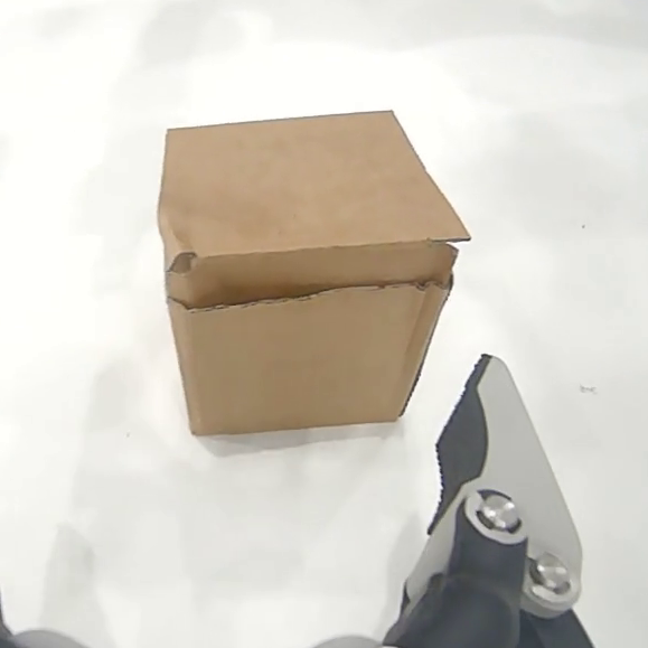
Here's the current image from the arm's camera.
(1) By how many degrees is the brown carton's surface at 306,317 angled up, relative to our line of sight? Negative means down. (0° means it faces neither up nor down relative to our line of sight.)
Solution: -49
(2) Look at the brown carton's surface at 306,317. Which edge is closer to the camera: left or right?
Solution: The left edge.
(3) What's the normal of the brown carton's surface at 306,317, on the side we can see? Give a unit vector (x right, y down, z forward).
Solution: (0.19, 0.75, -0.64)
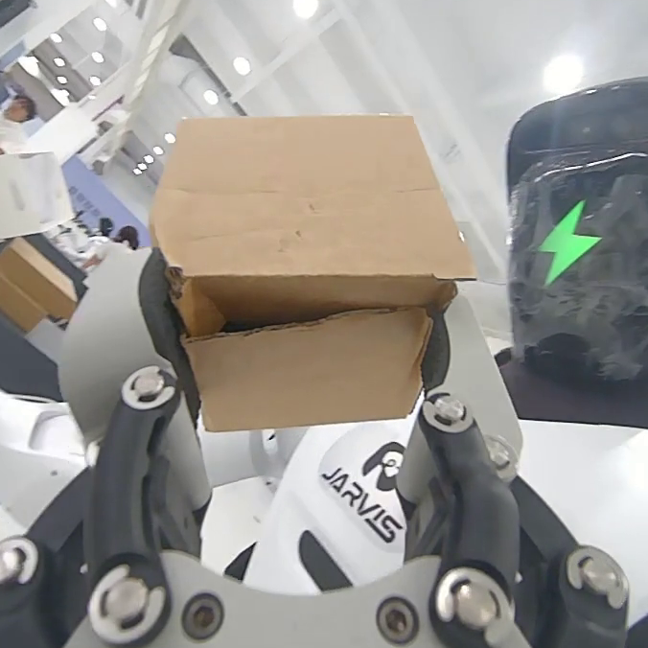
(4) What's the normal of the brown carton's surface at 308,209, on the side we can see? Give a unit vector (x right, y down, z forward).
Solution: (0.05, -0.59, -0.80)
